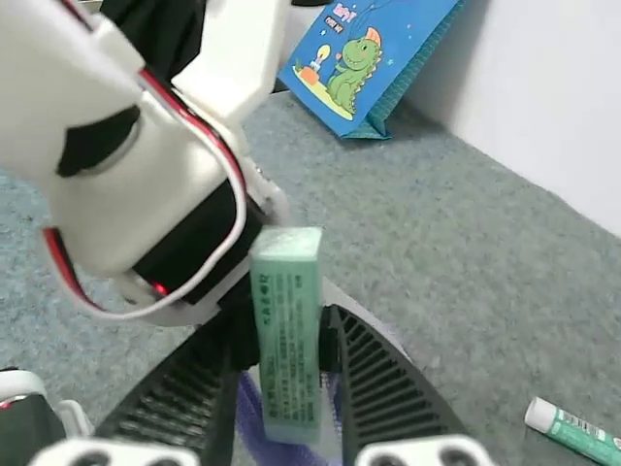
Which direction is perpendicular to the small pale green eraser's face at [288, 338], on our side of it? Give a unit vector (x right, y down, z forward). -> (-0.19, 0.42, -0.89)
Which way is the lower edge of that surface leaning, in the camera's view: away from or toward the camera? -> Away from the camera.
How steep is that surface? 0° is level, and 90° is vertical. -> 73°.
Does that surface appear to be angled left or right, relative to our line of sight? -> Left.
